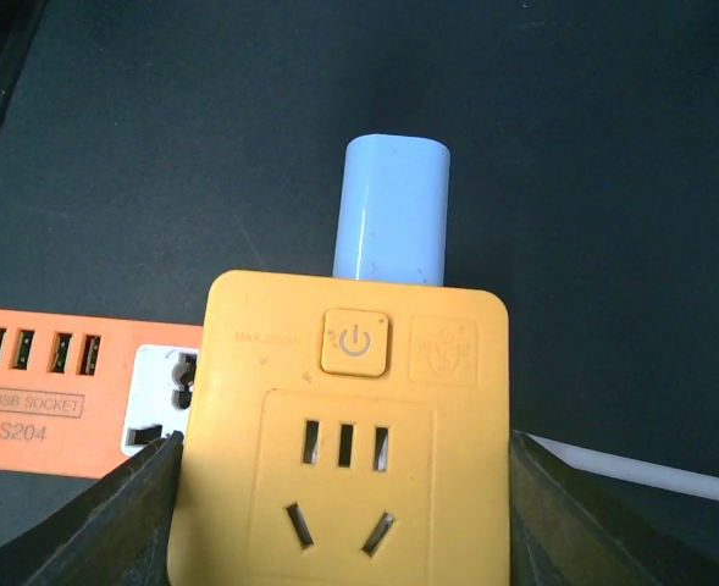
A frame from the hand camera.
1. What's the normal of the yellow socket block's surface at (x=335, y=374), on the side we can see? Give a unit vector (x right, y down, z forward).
x=0.07, y=-0.29, z=-0.96
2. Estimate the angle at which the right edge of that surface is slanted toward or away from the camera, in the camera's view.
away by 1 degree
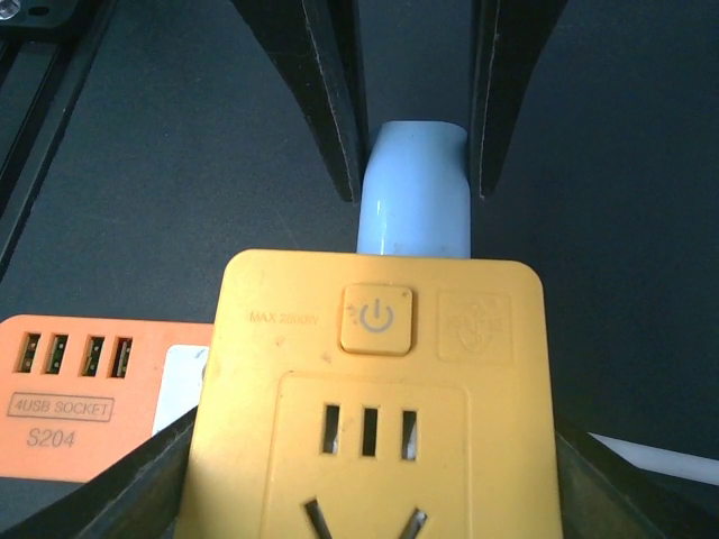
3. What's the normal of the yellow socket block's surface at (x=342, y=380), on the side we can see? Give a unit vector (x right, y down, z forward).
x=-0.06, y=-0.38, z=-0.93
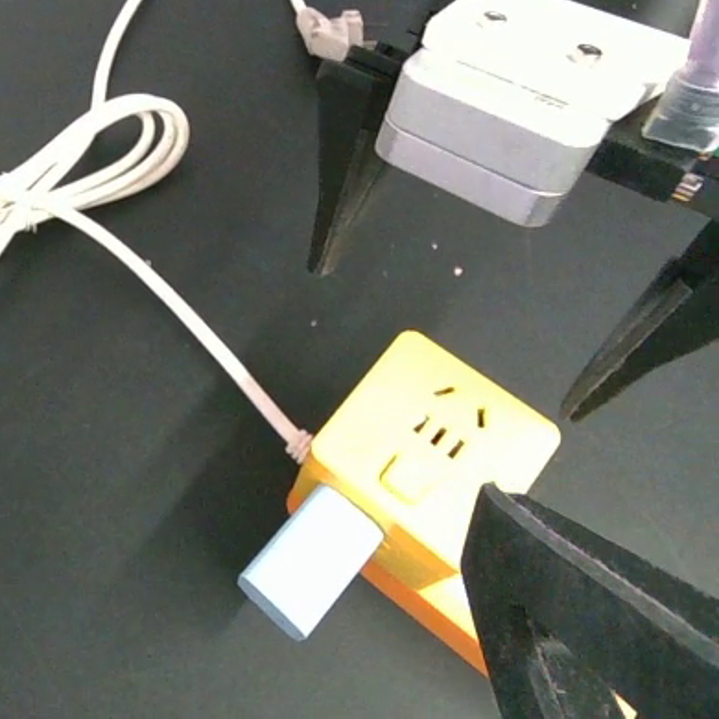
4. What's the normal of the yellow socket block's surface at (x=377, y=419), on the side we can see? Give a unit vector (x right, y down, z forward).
x=0.17, y=-0.40, z=-0.90
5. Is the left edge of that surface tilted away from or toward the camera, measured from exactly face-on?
toward
